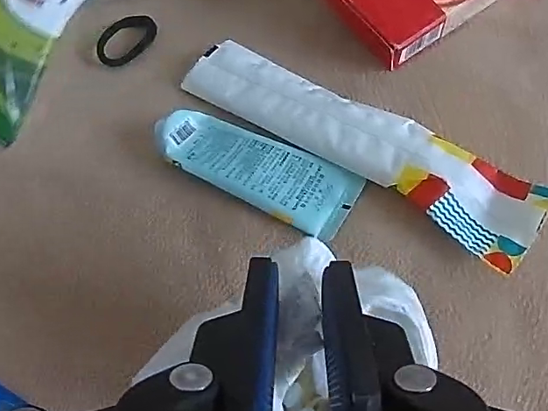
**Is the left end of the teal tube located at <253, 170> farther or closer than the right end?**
farther

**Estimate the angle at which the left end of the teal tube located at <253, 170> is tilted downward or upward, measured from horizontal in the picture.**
up by 25°

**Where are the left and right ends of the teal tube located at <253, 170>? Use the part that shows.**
<156, 123> and <351, 216>

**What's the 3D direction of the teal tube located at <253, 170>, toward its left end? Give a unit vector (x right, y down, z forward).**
x=-0.84, y=-0.41, z=0.35

